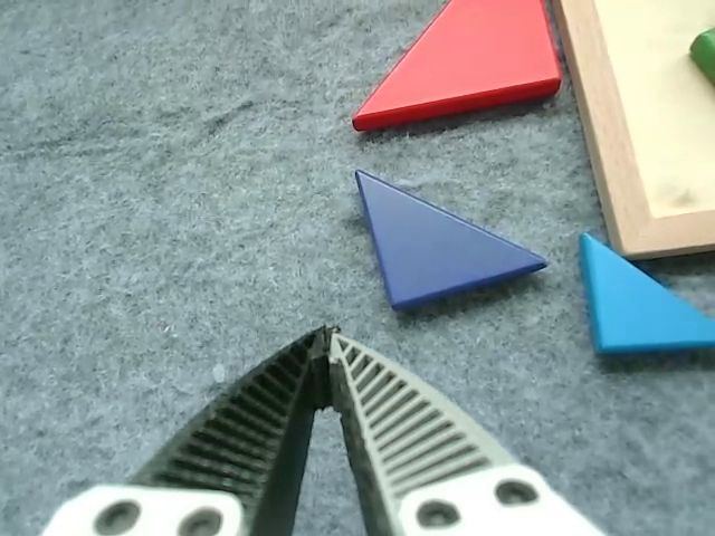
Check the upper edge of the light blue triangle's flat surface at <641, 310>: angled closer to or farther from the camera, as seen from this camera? farther
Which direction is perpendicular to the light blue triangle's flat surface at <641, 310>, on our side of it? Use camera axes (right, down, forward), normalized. [-0.21, -0.30, -0.93]
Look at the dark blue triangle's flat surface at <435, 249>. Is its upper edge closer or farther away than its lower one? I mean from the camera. farther away
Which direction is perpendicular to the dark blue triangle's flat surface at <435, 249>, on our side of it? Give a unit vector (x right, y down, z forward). [-0.19, -0.25, -0.95]
